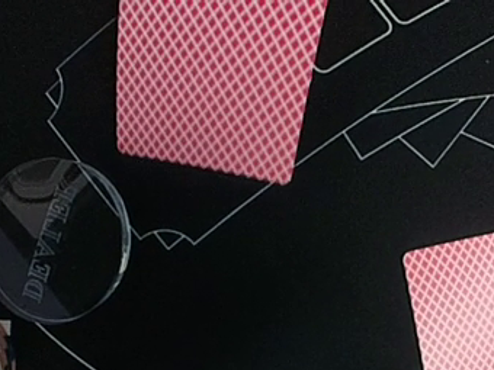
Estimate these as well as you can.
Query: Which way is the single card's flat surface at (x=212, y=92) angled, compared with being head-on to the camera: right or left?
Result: left
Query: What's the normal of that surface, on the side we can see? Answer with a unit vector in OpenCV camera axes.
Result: [-0.14, 0.09, -0.99]
